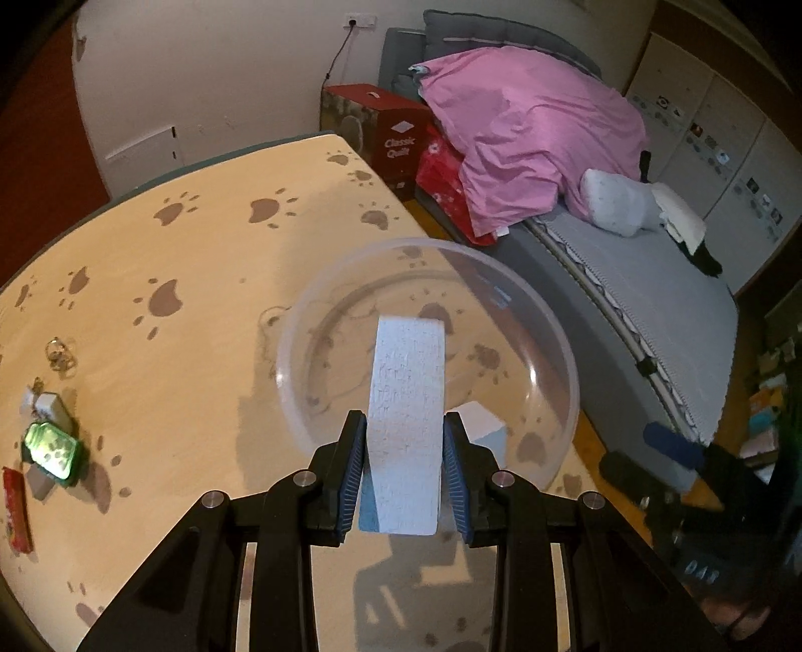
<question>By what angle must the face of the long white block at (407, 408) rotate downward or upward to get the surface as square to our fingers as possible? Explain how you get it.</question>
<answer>Normal (right, down, forward): [0.04, -0.44, -0.89]
Fingers: [-0.01, -0.22, 0.98]
Result: turn it 39° down</answer>
